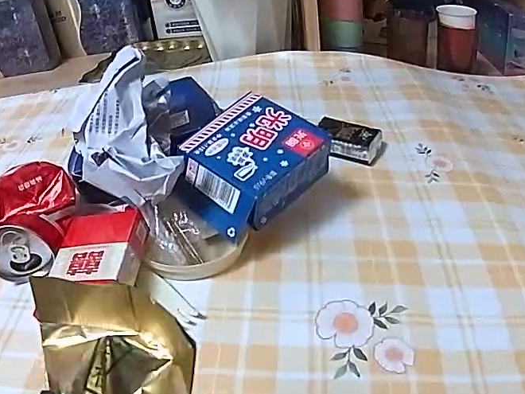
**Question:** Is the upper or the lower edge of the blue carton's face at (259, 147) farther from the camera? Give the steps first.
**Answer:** Normal (right, down, forward): [-0.05, -0.65, -0.76]
Result: upper

